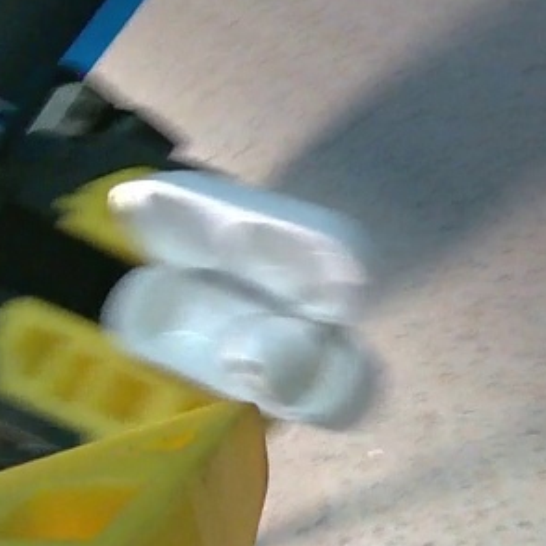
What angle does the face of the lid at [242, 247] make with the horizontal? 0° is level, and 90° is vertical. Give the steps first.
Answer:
Normal (right, down, forward): (-0.57, 0.56, -0.60)
Up: (-0.64, -0.29, -0.71)
Result: 51 degrees.
